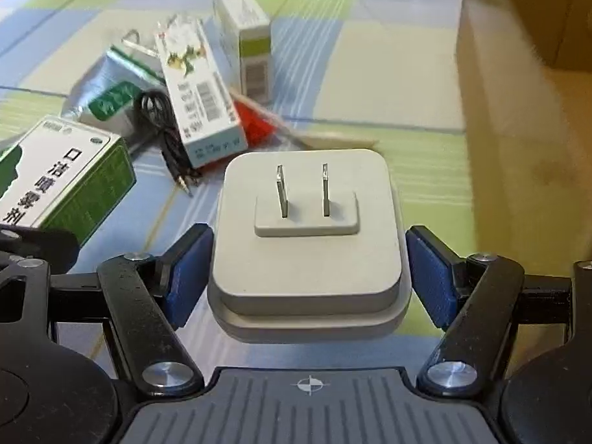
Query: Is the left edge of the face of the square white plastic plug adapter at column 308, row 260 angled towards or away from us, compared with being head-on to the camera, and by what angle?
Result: 1 degree away.
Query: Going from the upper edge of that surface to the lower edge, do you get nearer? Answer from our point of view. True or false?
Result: True.
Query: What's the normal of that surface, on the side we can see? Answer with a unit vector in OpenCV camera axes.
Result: [-0.04, -0.55, -0.83]
